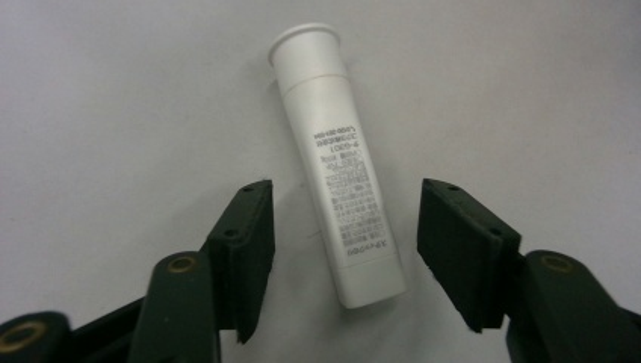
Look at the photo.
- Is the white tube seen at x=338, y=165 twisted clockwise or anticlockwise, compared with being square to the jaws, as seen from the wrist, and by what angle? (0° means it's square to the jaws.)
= 18 degrees anticlockwise.
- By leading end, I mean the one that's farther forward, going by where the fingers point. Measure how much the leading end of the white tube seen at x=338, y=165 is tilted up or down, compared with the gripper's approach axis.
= 63 degrees up.
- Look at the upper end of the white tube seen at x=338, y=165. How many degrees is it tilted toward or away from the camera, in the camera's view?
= 13 degrees away from the camera.
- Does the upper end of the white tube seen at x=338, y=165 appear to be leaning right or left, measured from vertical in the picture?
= Left.
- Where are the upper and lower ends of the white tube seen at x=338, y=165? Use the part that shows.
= x=296, y=26 and x=378, y=302
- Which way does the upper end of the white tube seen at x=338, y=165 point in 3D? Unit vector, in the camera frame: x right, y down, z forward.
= x=-0.27, y=-0.95, z=0.16
